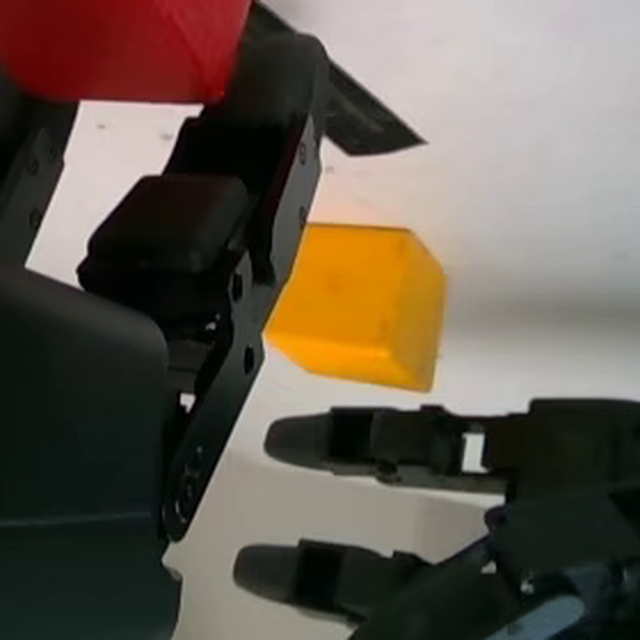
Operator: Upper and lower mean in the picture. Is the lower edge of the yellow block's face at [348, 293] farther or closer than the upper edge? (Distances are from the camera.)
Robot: Closer
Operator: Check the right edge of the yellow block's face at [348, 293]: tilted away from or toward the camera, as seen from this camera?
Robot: Toward
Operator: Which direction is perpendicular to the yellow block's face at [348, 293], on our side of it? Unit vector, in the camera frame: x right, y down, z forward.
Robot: [-0.48, -0.32, -0.81]
